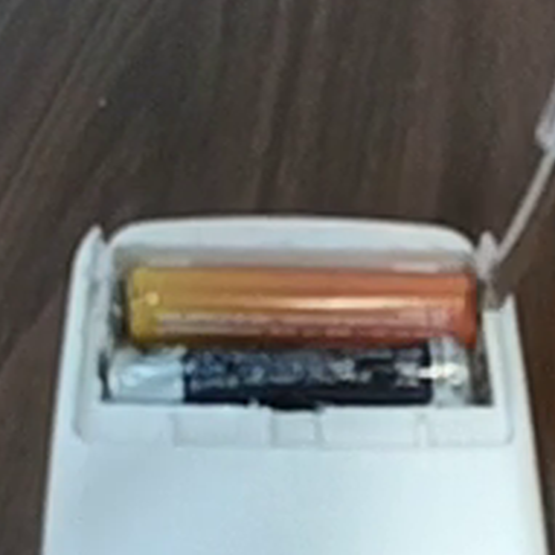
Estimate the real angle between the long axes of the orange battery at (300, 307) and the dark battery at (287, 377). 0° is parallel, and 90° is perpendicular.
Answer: 0°
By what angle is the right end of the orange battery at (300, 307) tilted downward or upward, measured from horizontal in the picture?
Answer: 0°
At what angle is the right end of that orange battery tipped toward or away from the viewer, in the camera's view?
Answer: 2° away
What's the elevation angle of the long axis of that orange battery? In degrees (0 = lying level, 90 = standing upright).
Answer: 19°
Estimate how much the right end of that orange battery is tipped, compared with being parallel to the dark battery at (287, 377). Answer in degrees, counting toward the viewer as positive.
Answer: 0
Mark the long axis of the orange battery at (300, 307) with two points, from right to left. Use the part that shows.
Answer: (475, 308) and (126, 305)
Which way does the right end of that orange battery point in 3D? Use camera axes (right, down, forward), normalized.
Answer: x=1.00, y=0.01, z=0.00
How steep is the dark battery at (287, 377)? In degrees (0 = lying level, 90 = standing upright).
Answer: 19°
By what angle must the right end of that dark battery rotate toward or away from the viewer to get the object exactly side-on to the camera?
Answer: turn it 1° toward the viewer
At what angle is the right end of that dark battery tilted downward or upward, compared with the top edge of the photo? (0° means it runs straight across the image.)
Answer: 0°
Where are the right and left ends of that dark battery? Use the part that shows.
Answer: (469, 377) and (106, 374)
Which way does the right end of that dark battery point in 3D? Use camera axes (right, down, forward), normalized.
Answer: x=1.00, y=0.01, z=0.01
